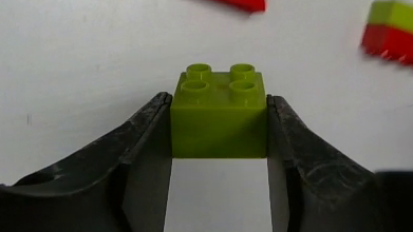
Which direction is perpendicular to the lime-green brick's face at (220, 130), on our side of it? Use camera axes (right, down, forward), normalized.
(-0.07, 0.53, -0.85)
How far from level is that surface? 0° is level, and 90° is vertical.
23 degrees
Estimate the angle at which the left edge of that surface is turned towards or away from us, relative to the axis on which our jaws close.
0 degrees
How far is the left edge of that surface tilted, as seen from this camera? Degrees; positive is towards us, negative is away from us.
-3
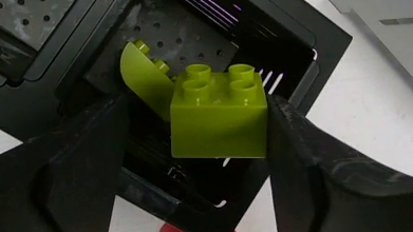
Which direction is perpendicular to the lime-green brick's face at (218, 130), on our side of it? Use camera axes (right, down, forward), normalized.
(-0.03, 0.44, -0.90)
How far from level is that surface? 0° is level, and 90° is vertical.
21 degrees
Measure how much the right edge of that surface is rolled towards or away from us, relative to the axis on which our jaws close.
Towards by 1 degree
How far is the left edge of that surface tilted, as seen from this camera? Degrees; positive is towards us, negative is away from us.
-1
